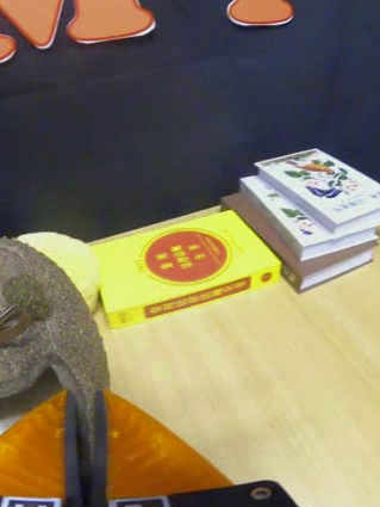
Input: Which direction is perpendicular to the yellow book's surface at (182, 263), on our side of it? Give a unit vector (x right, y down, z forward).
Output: (-0.04, -0.77, -0.64)
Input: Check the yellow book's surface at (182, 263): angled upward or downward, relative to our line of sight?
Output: Up.
